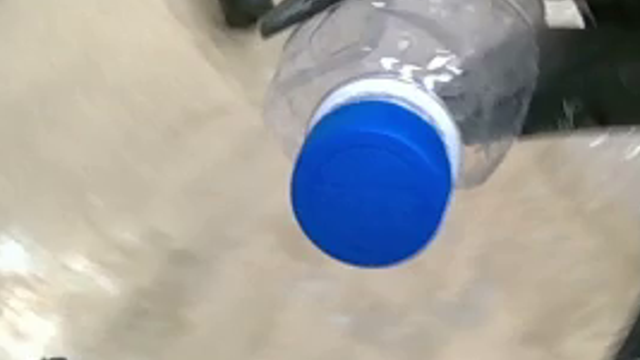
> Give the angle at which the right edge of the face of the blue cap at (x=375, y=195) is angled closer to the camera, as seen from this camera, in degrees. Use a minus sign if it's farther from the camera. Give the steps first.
Normal (right, down, forward): (-0.16, 0.32, -0.93)
Result: 7
